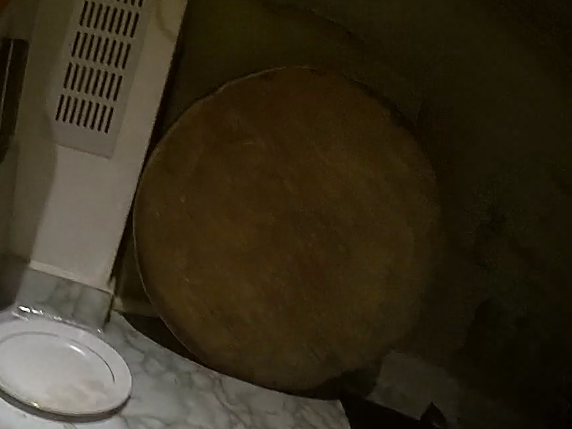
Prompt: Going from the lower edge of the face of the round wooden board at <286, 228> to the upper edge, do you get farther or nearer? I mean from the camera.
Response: Nearer.

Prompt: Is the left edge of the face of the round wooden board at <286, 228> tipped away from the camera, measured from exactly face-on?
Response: Nope.

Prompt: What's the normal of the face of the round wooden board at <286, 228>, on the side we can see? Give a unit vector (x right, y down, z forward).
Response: (0.23, 0.26, -0.94)

